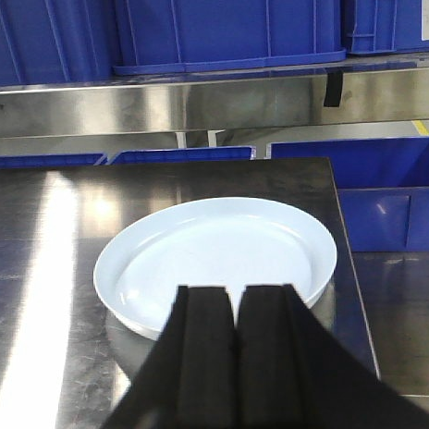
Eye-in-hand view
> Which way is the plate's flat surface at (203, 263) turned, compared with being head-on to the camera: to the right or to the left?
Left.
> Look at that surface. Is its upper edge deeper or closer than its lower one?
Deeper.
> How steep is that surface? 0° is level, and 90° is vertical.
2°.
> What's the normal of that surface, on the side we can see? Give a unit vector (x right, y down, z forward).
(-0.11, -0.86, -0.50)
